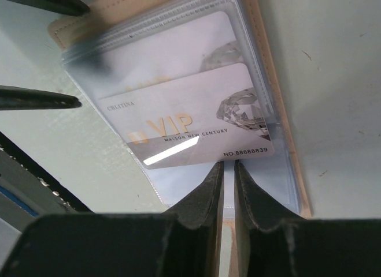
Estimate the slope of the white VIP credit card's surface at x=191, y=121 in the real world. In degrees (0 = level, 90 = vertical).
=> 4 degrees.
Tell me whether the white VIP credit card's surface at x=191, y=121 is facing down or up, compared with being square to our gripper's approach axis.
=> Up.
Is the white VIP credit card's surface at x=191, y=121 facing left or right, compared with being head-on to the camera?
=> Left.
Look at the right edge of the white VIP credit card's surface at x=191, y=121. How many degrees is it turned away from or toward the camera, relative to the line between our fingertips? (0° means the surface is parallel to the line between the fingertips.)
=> Toward by 12 degrees.
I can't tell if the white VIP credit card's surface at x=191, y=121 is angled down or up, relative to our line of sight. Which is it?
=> Down.
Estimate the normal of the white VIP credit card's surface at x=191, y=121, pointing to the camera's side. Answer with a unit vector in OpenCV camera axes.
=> (-0.32, 0.62, -0.72)
